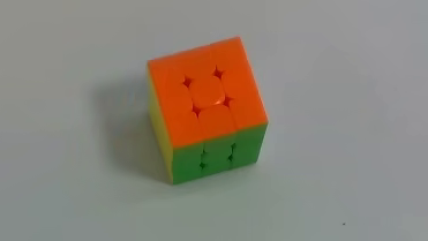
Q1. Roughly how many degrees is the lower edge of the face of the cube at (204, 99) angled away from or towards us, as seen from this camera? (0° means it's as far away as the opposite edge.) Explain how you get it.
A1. Normal (right, down, forward): [0.05, -0.39, -0.92]
Result: towards by 25°

